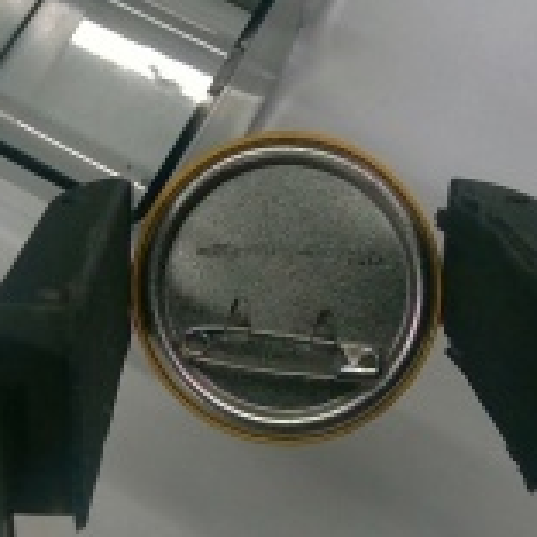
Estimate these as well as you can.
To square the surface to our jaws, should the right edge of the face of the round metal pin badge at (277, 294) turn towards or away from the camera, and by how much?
Turn it away from the camera by 6 deg.
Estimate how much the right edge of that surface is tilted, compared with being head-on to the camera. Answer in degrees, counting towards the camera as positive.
2
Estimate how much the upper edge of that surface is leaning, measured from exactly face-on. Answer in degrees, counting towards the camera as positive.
-1
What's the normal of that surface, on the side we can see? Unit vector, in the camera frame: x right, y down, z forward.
[-0.04, -0.06, -1.00]
